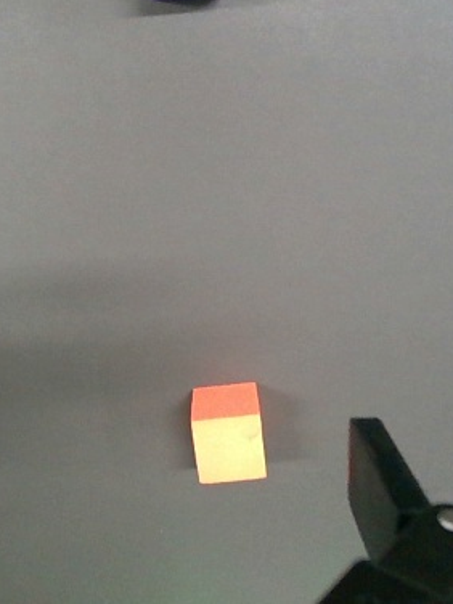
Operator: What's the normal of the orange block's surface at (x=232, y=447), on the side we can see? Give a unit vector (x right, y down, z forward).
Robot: x=0.04, y=0.33, z=-0.94
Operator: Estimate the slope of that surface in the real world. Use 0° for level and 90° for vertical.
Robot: 1 degree
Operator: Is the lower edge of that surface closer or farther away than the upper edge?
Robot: farther away
